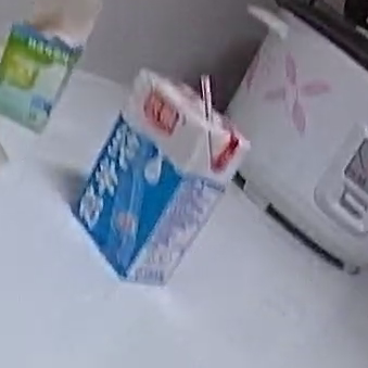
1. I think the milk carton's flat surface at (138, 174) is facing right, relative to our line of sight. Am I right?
No
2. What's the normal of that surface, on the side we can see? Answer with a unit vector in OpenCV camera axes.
x=-0.64, y=-0.13, z=-0.76
